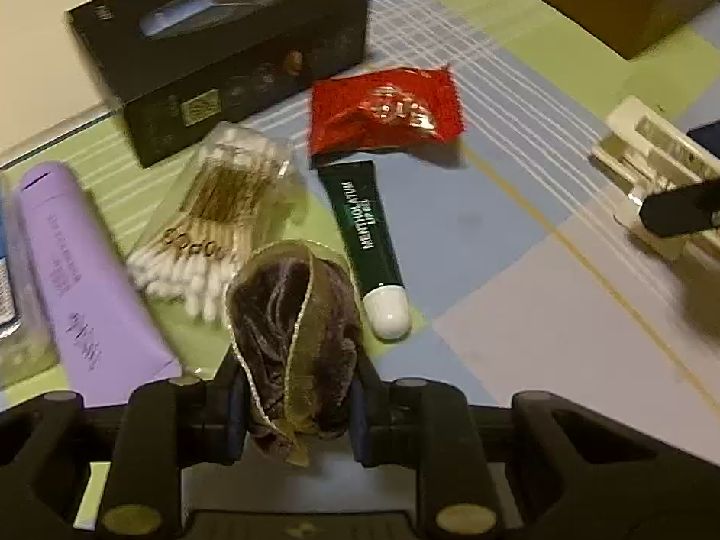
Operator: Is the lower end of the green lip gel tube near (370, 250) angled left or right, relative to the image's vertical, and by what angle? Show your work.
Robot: Ends: lower (398, 339); upper (341, 160)
Result: right by 18 deg
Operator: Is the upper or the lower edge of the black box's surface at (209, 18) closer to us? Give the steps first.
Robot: Normal (right, down, forward): x=0.13, y=-0.41, z=-0.90
Result: the lower edge
